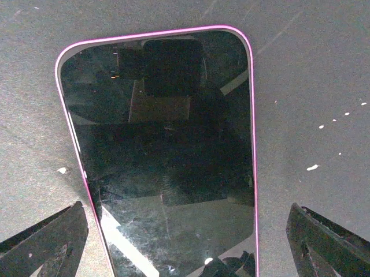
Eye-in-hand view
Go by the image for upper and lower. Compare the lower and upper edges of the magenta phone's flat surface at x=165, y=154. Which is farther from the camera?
the lower edge
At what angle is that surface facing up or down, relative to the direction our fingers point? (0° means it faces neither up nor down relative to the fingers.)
up by 9°
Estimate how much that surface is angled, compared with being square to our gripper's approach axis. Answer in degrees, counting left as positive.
-8
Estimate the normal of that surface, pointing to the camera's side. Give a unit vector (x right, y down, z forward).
(0.12, 0.28, -0.95)
